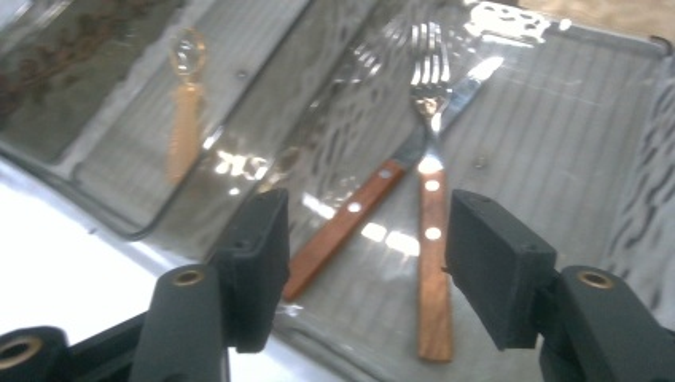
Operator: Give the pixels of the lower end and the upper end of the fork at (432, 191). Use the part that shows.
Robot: (434, 359) and (430, 23)
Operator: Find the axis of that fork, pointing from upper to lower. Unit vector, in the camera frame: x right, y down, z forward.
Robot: (-0.11, 0.90, -0.43)
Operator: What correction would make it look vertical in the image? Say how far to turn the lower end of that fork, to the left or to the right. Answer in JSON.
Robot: {"turn": "left", "degrees": 1}
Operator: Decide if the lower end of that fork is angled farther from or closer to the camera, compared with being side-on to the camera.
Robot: closer
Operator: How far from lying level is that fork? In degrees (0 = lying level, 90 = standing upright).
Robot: 4°
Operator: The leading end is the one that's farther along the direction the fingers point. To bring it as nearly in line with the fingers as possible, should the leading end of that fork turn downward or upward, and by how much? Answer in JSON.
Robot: {"turn": "down", "degrees": 46}
